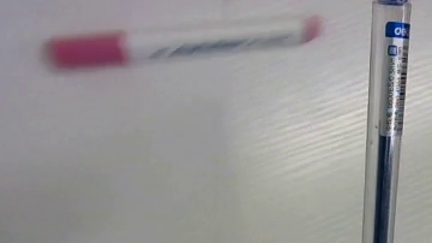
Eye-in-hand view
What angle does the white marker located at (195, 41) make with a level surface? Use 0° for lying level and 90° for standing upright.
0°

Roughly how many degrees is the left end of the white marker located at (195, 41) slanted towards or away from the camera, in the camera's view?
5° towards

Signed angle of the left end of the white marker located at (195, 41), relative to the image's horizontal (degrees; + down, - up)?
6

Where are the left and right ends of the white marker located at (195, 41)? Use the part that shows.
(49, 56) and (322, 27)

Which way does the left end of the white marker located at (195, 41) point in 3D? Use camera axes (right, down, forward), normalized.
x=-0.97, y=0.21, z=-0.08

